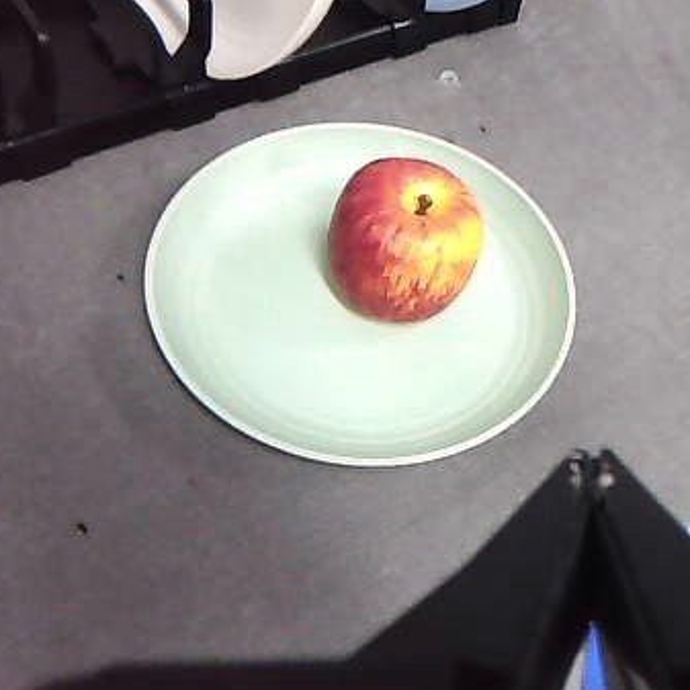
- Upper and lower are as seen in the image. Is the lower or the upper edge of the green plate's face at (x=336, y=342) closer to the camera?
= lower
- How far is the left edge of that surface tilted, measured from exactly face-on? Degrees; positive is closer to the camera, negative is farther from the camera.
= 3
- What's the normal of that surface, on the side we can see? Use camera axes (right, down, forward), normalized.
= (0.05, -0.50, -0.86)
